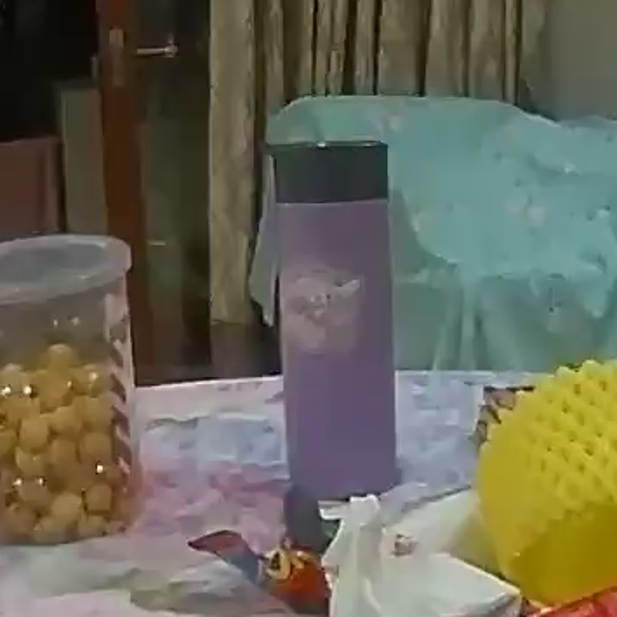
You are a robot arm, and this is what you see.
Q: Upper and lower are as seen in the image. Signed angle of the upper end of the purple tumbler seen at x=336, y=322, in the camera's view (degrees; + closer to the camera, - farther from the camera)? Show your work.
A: Ends: upper x=329, y=143; lower x=343, y=502
Axis, lower to upper (right, down, forward): x=-0.04, y=-0.99, z=-0.14
Result: 9
